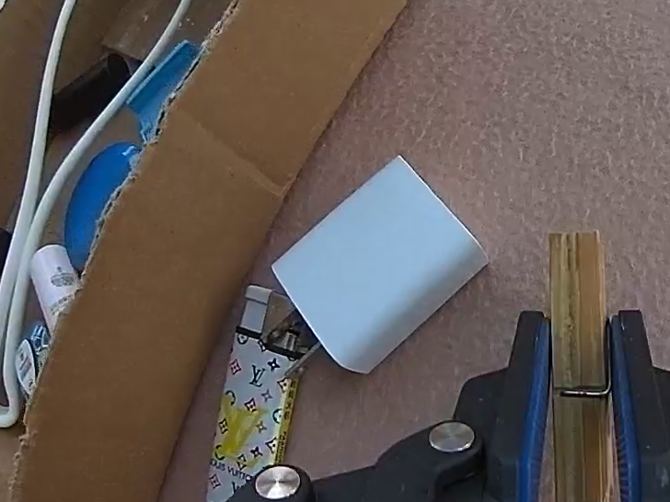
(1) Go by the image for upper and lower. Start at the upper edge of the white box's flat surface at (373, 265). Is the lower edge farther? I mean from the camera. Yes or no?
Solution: no
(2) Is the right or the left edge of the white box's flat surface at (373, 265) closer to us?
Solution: right
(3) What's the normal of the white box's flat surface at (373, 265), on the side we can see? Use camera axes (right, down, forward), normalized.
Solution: (-0.38, -0.28, -0.88)
